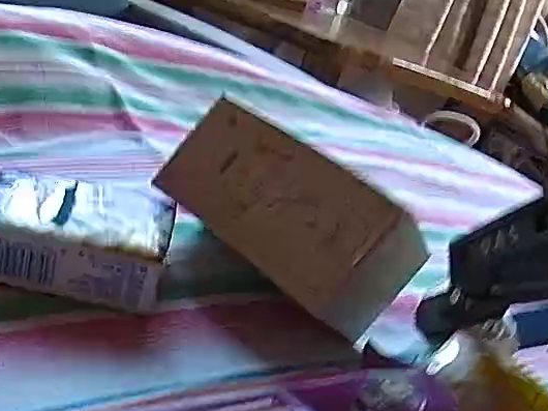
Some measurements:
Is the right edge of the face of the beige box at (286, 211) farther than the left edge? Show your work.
Normal (right, down, forward): (-0.38, -0.39, -0.84)
Result: no
